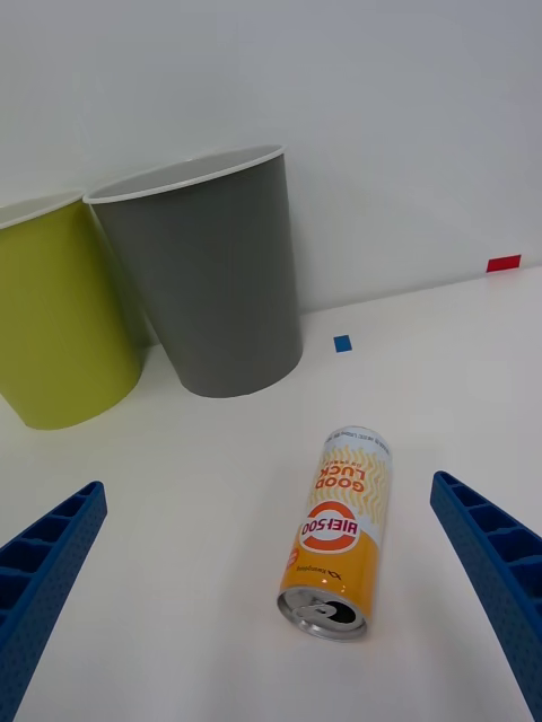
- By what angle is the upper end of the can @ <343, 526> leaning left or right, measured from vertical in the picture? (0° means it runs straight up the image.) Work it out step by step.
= Ends: upper <362, 427>; lower <321, 637>
Result: Right by 11°
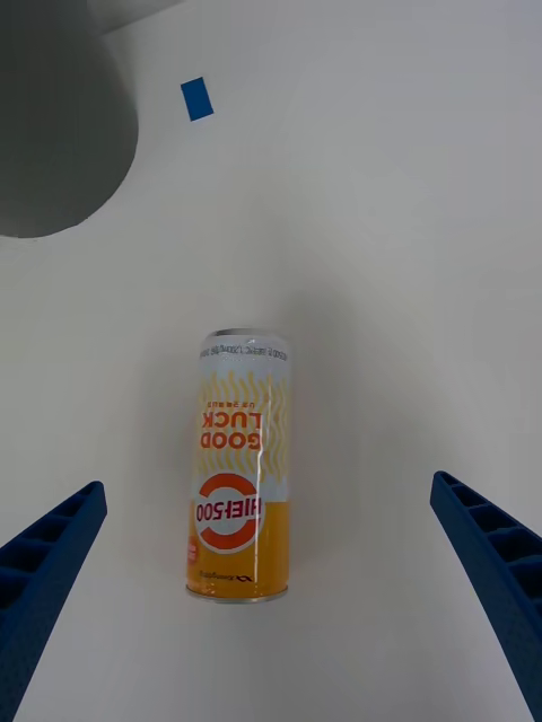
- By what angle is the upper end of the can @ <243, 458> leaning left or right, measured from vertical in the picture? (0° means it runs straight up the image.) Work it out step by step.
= Ends: upper <250, 328>; lower <235, 602>
Result: Right by 3°
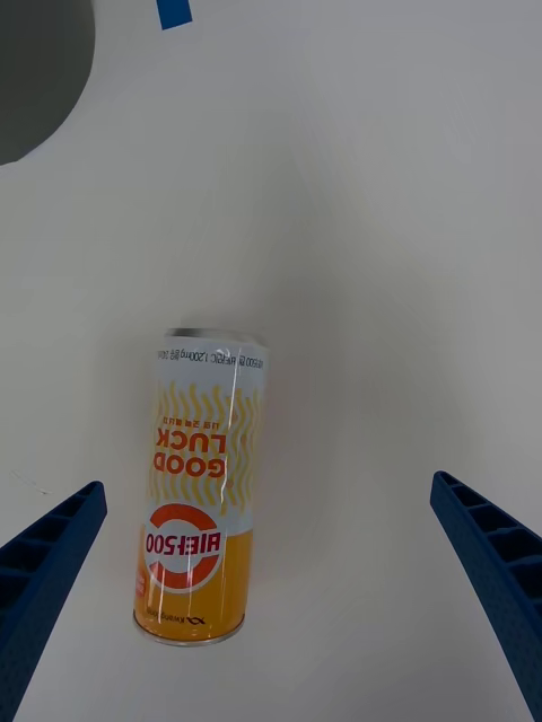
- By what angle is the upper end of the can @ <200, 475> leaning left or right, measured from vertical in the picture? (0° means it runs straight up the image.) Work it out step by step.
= Ends: upper <213, 330>; lower <186, 644>
Result: Right by 5°
